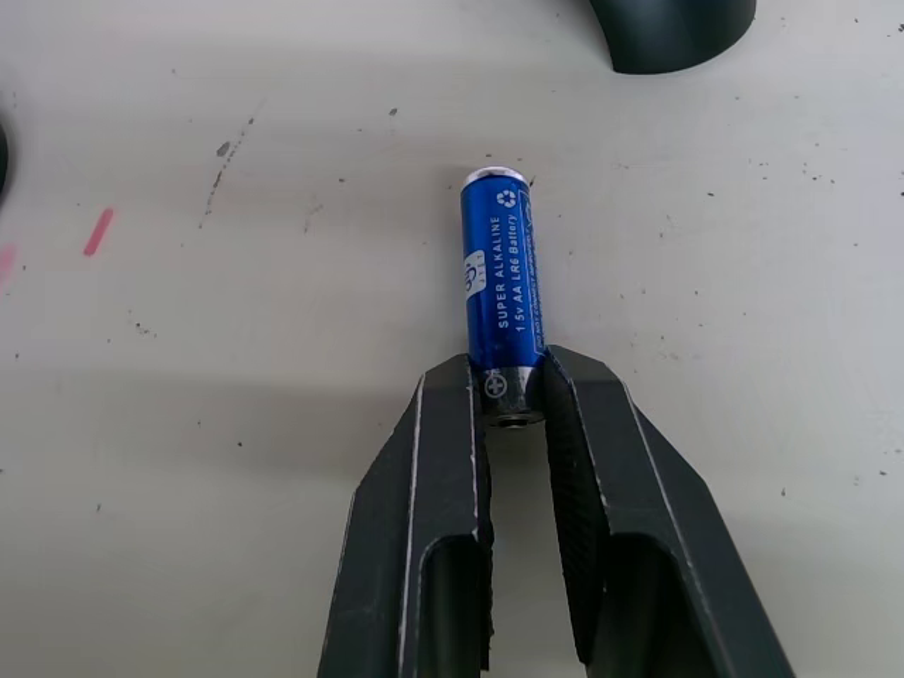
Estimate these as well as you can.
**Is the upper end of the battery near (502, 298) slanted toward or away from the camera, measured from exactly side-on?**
Away.

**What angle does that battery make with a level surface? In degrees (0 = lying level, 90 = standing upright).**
1°.

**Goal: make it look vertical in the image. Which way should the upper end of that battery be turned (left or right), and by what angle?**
Turn it 3° right.

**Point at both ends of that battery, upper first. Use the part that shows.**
(494, 166) and (509, 426)

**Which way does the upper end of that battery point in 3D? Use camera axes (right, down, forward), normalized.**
x=-0.02, y=-0.94, z=0.33

